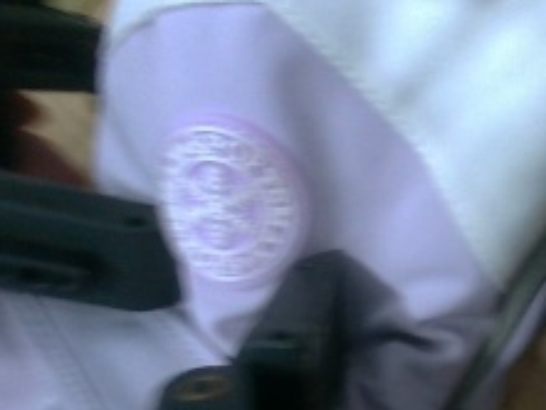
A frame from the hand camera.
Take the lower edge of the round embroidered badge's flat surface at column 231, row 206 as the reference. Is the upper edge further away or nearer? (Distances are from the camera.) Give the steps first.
Normal (right, down, forward): x=-0.21, y=0.20, z=-0.96
Result: nearer
